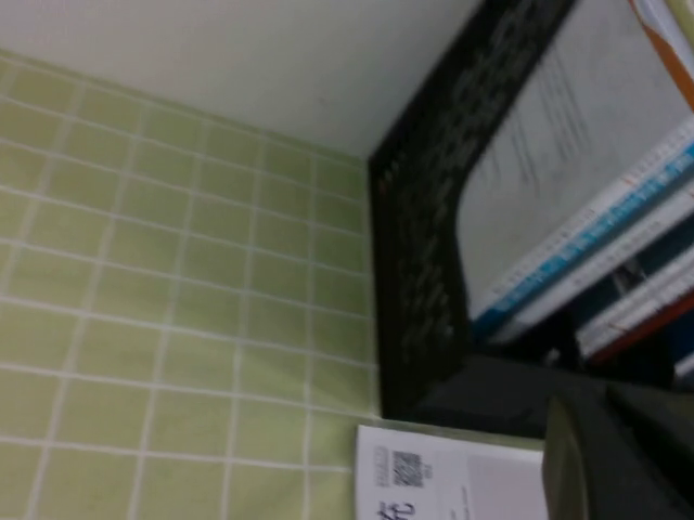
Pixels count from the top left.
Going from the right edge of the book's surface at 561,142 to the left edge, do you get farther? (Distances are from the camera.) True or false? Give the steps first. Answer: Normal (right, down, forward): (-0.89, -0.25, -0.38)
Result: true
